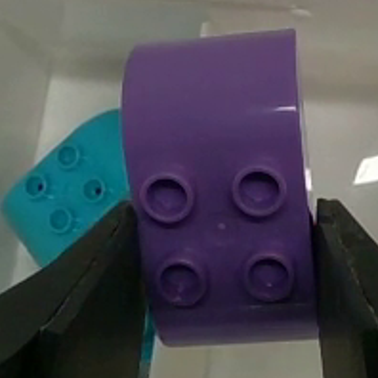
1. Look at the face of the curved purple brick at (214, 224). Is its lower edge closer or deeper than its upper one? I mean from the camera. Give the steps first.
Normal (right, down, forward): [-0.11, 0.39, -0.91]
Result: Deeper.
